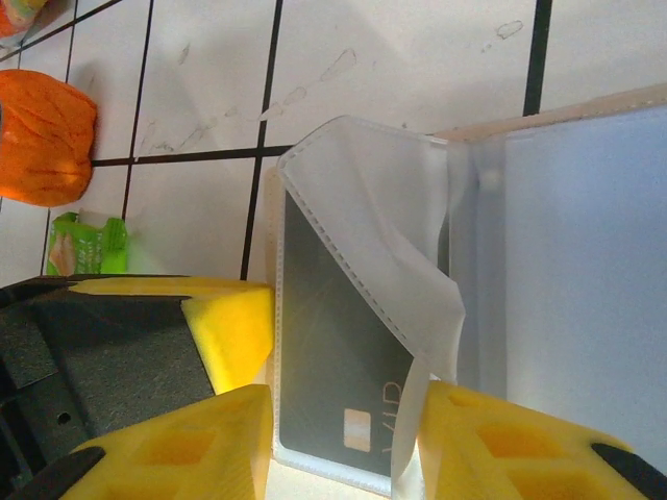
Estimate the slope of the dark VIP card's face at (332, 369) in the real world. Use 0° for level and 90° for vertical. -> 3°.
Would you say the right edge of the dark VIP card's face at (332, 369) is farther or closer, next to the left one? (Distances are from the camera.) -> Closer.
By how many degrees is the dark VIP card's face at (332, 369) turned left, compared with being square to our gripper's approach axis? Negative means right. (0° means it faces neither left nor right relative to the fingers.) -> 39
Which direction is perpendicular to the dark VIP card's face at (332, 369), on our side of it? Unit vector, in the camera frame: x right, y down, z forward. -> [-0.59, -0.04, -0.80]
